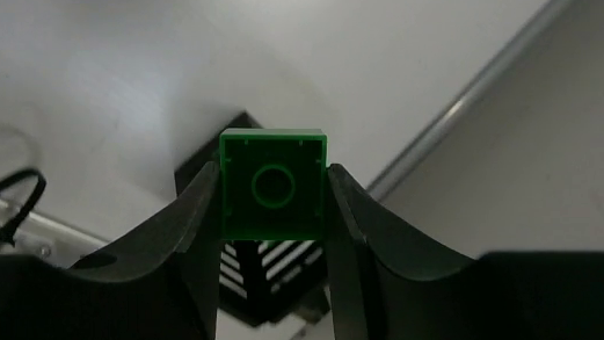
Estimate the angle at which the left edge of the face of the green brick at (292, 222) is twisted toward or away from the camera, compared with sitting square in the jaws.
2 deg toward the camera
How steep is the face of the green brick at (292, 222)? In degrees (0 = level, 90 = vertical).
29 deg
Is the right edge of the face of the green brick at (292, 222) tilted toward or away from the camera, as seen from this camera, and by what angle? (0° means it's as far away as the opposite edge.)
4 deg away from the camera
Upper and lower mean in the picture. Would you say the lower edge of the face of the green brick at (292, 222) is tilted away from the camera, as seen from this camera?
Yes
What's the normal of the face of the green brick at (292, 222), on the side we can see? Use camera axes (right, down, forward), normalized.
x=0.08, y=0.19, z=-0.98
